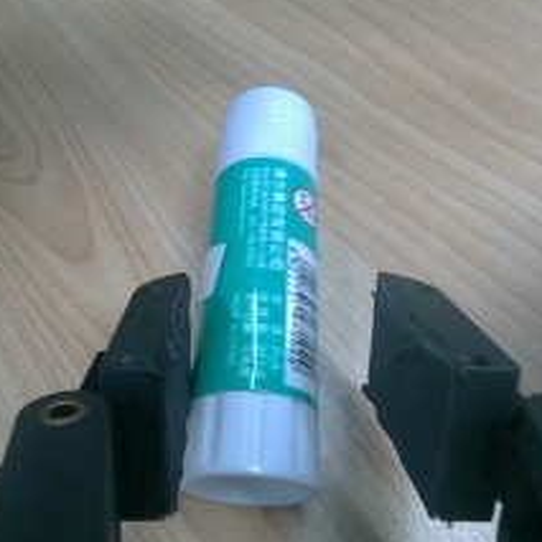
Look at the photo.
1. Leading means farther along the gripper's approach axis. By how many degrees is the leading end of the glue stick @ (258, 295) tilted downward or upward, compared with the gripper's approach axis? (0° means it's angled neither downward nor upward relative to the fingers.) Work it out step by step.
Ends: upper (268, 88); lower (248, 504)
Axis, lower to upper (right, down, forward): x=0.03, y=-0.83, z=0.55
Fingers: x=-0.07, y=-0.28, z=0.96
Result: upward by 40°
